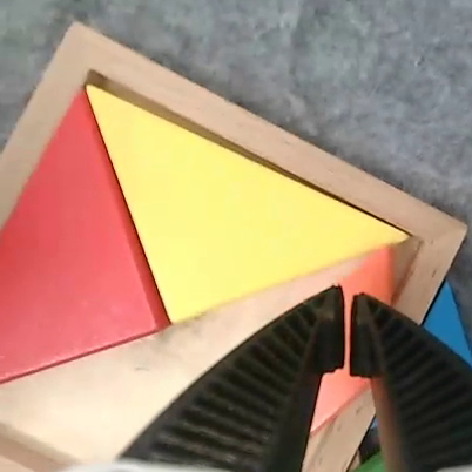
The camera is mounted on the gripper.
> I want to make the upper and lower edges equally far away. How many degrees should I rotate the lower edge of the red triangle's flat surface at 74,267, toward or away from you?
Turn it toward me by 4°.
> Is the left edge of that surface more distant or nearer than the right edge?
More distant.
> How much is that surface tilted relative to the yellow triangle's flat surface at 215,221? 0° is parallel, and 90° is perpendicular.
3°.
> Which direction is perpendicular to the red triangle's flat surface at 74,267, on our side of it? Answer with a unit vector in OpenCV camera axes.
[-0.20, 0.01, -0.98]
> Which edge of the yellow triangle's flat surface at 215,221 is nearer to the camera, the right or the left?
Right.
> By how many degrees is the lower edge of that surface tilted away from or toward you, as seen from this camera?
Away by 1°.
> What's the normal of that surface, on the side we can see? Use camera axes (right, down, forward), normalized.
[-0.16, 0.05, -0.99]
